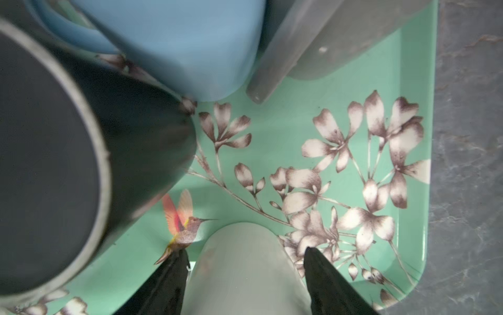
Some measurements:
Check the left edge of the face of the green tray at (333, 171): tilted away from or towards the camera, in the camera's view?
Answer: Towards the camera.
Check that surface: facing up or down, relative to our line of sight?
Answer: Down.
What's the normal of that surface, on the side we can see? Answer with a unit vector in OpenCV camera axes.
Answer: [0.07, 0.16, -0.98]
